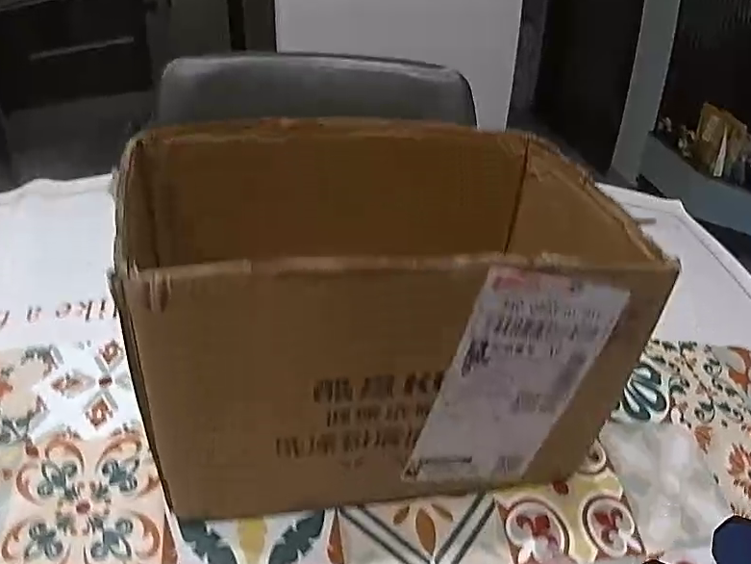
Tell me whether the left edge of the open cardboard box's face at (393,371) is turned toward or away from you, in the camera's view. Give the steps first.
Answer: Normal (right, down, forward): (0.26, 0.58, -0.77)
Result: Toward
